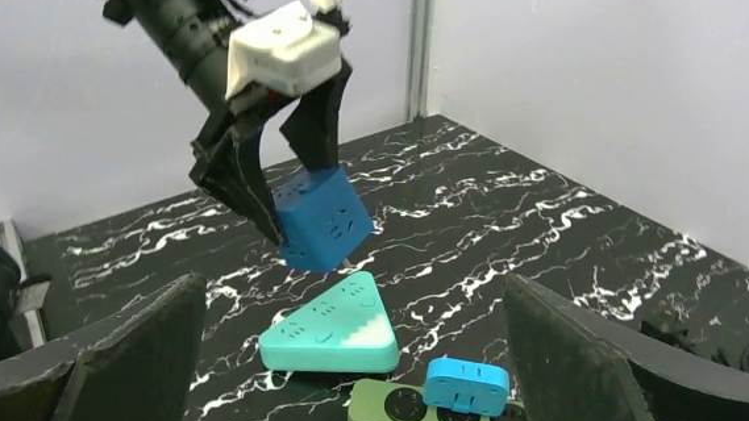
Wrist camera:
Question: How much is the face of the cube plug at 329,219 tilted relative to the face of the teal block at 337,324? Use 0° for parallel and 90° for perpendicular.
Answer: 72 degrees

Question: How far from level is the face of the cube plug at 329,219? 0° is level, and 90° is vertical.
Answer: 62 degrees

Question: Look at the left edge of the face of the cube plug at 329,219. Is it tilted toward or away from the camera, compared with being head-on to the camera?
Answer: toward the camera

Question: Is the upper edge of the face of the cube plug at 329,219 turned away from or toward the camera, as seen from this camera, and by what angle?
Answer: 1 degree away from the camera

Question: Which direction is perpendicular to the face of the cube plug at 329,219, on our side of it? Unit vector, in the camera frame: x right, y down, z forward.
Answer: x=0.64, y=-0.03, z=-0.77

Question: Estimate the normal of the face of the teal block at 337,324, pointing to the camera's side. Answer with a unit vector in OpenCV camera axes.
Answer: x=-0.11, y=-0.88, z=-0.45

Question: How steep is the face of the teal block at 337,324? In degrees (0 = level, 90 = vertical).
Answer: 10 degrees

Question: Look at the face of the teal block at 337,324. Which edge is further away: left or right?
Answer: the left edge

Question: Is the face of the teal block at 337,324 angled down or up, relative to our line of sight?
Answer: up

